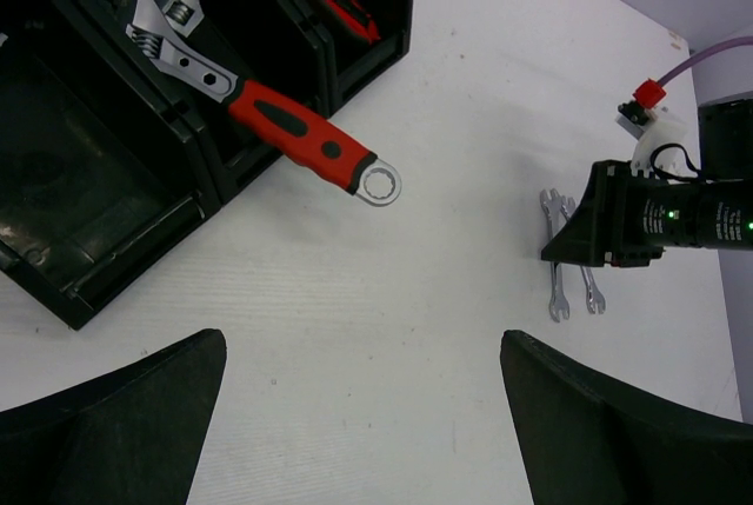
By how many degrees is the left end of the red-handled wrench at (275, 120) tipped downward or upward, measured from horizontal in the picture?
32° upward
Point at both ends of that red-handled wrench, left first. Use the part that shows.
(124, 27) and (397, 196)
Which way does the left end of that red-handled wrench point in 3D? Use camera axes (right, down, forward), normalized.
(-0.85, -0.52, 0.00)
